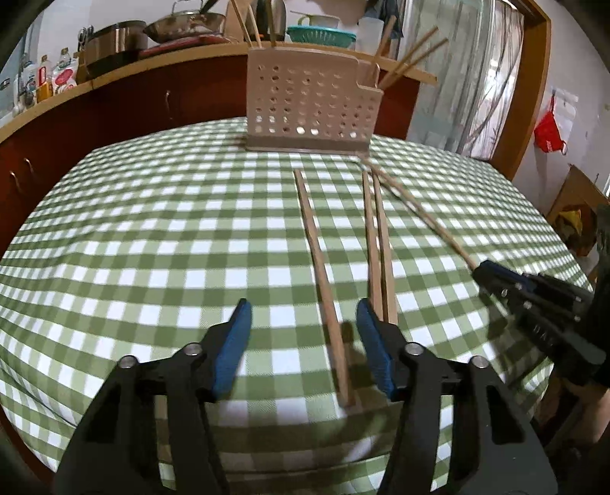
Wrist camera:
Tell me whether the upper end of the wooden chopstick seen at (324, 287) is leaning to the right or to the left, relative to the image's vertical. to the left
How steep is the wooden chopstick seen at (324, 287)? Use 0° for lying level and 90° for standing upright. 0°
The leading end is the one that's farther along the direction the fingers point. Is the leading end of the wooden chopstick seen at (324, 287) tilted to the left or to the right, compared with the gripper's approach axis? to the left
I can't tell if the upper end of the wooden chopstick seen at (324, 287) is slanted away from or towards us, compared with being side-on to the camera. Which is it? away from us
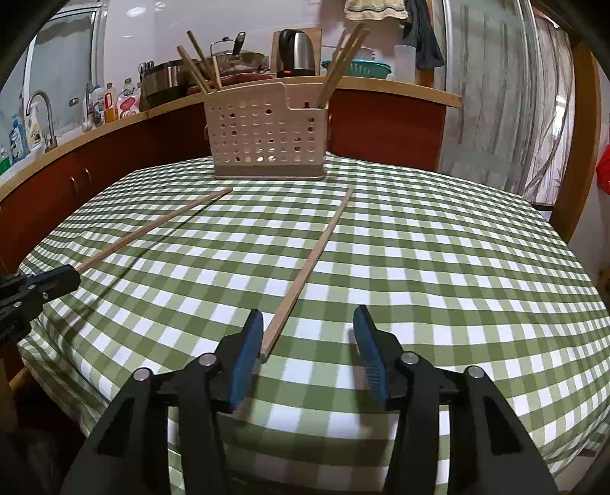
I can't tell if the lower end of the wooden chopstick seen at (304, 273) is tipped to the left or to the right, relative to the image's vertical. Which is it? to the left
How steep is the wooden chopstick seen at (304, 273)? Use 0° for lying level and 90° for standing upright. 2°
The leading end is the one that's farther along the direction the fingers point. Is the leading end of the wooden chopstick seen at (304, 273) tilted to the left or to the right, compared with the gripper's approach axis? to the right
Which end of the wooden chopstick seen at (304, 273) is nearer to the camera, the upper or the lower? the lower end
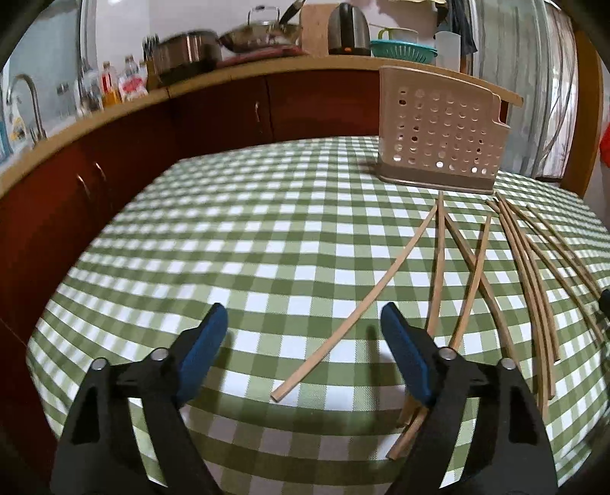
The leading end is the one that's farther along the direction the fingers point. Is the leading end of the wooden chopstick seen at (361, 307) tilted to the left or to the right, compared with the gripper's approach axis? to the right
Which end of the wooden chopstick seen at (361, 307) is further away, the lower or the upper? the upper end
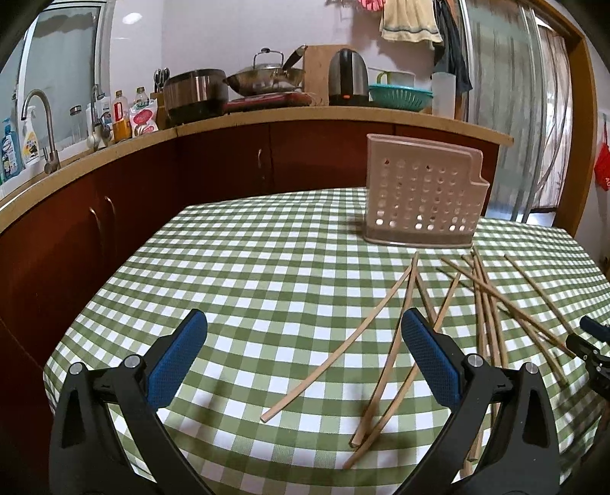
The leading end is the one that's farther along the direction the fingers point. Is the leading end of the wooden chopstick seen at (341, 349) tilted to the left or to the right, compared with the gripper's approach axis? to the right
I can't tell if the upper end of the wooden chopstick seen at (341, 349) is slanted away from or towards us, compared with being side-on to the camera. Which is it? away from us
